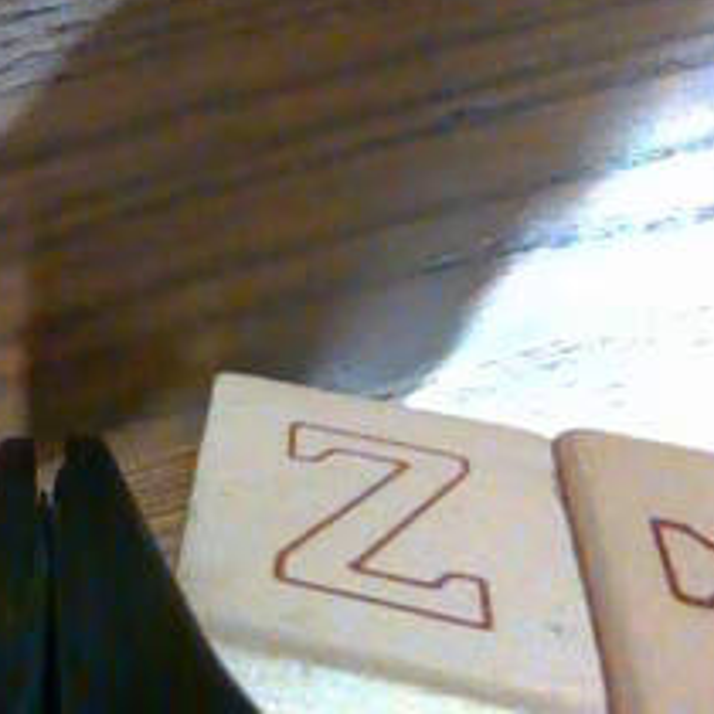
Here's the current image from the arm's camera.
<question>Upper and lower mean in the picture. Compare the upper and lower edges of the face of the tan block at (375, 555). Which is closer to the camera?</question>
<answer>The lower edge</answer>
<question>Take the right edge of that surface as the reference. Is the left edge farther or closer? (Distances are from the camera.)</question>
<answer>Closer</answer>
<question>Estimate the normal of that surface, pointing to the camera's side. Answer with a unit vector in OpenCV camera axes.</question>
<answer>(0.20, -0.76, -0.61)</answer>
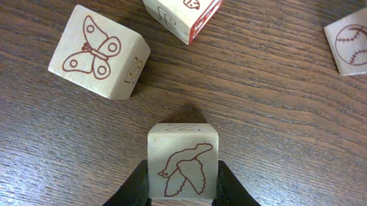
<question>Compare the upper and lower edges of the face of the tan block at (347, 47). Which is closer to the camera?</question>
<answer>The upper edge</answer>
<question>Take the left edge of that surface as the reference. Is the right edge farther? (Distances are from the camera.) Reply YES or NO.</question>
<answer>NO</answer>
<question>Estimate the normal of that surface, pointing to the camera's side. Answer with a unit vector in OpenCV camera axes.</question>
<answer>(-0.94, 0.35, 0.00)</answer>
